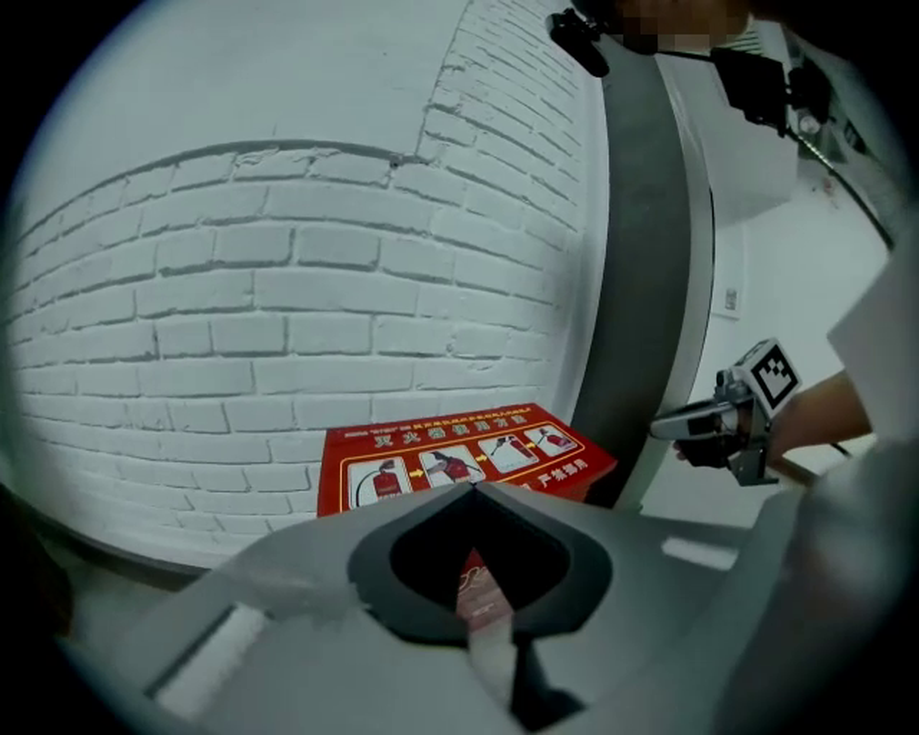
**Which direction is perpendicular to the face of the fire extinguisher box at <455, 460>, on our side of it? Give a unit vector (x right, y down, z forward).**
x=0.10, y=-0.94, z=-0.31

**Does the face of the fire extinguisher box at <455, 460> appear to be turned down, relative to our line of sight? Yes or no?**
no

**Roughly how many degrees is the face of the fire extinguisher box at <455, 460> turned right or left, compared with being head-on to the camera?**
right by 8°

